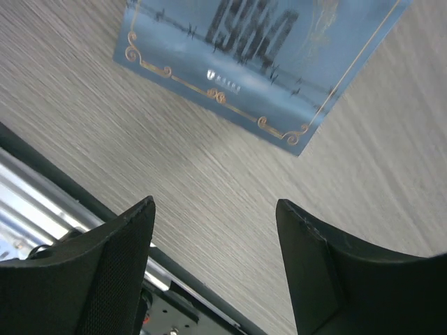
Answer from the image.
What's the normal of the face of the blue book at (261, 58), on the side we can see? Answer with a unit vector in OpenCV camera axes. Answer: [-0.08, 0.48, -0.88]
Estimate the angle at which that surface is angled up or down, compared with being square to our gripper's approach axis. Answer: 21 deg up
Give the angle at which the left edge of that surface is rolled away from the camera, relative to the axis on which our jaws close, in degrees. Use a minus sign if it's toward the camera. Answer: 5
